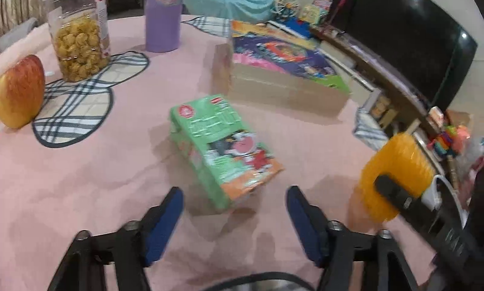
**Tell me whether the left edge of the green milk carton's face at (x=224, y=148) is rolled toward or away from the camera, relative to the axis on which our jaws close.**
Toward.

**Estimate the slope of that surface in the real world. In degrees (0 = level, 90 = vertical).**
2 degrees.

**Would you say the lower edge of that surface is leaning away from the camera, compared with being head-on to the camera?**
No.

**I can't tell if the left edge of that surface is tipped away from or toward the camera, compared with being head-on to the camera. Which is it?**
Toward.

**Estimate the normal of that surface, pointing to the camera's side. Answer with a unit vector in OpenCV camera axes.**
x=0.28, y=-0.60, z=-0.75

